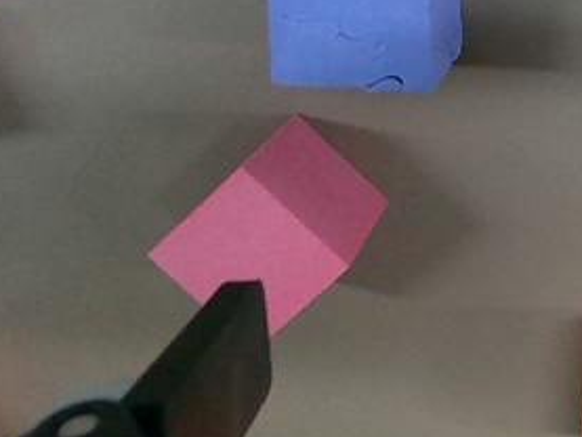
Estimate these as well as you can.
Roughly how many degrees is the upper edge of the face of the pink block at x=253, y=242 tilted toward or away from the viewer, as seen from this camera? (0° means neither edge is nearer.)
Toward by 28 degrees.
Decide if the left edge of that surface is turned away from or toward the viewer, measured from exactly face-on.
Away.
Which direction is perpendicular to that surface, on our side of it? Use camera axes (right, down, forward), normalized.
x=-0.34, y=0.41, z=-0.85
